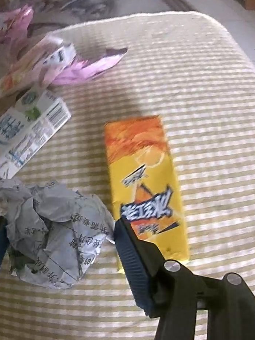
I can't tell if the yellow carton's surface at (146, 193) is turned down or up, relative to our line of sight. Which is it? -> up
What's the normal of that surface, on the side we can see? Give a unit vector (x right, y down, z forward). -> x=-0.10, y=-0.40, z=-0.91
